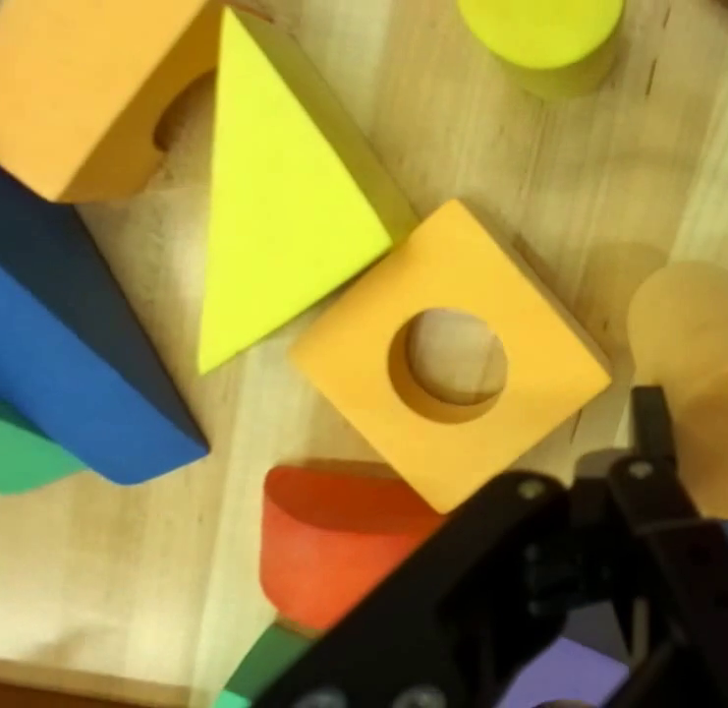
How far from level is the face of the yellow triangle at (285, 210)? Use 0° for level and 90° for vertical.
1 degree
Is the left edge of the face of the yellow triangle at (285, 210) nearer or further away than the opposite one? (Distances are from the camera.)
further away
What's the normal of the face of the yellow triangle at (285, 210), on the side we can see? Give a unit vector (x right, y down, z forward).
(-0.33, 0.25, -0.91)
